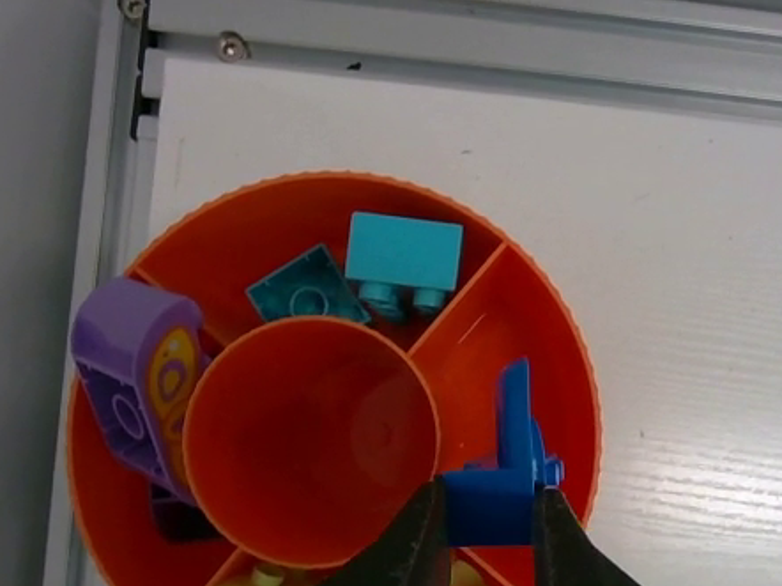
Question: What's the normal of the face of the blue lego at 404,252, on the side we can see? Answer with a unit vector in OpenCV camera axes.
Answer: x=-0.17, y=-0.17, z=-0.97

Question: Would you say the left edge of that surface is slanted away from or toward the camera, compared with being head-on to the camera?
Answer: away from the camera

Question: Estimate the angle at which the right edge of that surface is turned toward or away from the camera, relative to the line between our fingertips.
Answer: 1 deg away from the camera

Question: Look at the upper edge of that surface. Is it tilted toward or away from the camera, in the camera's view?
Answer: away from the camera

